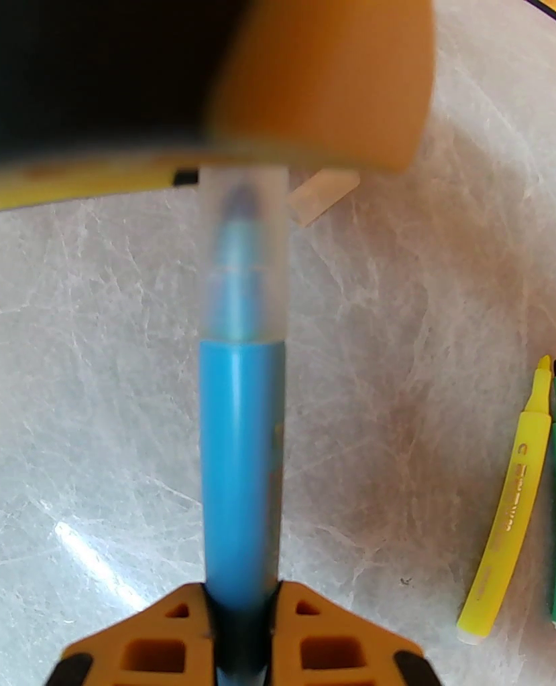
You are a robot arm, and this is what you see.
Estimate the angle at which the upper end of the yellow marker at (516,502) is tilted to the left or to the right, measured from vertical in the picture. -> 15 degrees to the right
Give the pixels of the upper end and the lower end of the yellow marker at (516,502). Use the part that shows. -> (543,355) and (465,642)
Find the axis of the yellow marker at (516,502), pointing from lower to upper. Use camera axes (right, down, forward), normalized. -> [0.30, -0.92, 0.26]
